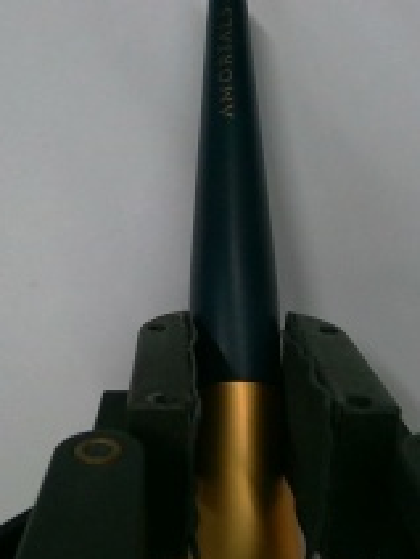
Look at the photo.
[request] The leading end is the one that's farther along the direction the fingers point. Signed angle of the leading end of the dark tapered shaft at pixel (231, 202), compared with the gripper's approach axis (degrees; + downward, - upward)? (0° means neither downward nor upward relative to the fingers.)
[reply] -50
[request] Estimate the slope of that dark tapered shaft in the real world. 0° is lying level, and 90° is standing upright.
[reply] 9°
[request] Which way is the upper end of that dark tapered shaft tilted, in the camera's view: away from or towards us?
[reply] Away from us
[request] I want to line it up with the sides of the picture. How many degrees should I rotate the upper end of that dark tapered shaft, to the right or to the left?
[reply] Turn it to the right by 1°
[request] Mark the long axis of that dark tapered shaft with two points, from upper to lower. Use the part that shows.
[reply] (228, 0) and (234, 383)
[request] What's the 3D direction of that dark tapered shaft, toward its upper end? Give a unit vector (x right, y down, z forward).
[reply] x=0.00, y=-0.90, z=0.44
